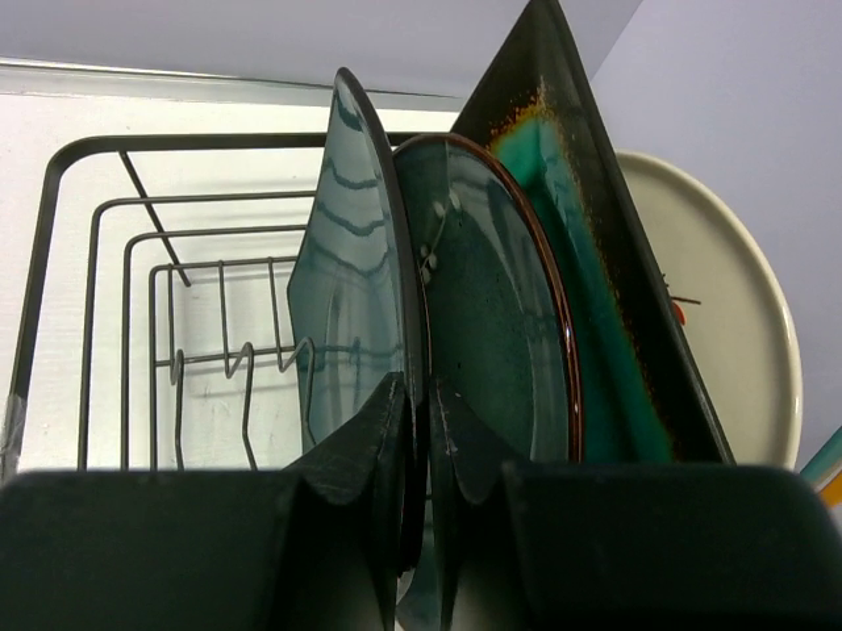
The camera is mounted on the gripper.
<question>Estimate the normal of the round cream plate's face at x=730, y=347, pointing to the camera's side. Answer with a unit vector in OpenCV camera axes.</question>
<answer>[-0.86, -0.03, -0.51]</answer>
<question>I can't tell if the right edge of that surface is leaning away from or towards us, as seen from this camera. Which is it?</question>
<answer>towards us</answer>
